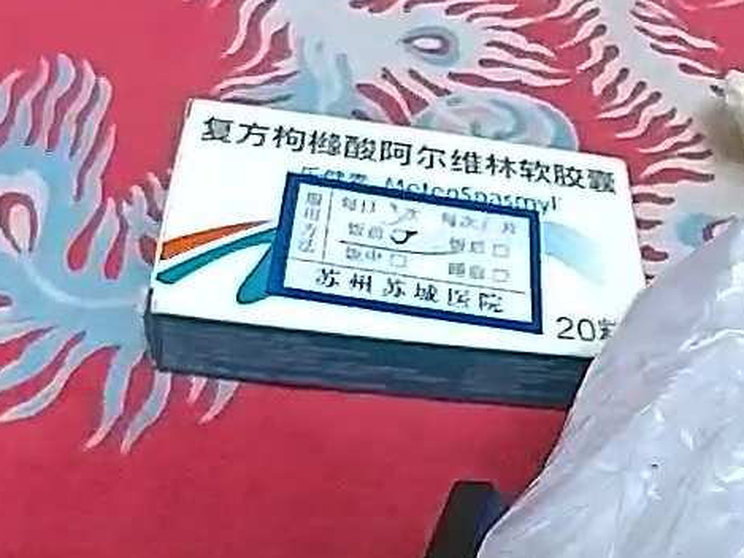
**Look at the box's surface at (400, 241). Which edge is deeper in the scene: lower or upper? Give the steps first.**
Normal (right, down, forward): [0.14, -0.57, -0.81]
Result: Upper

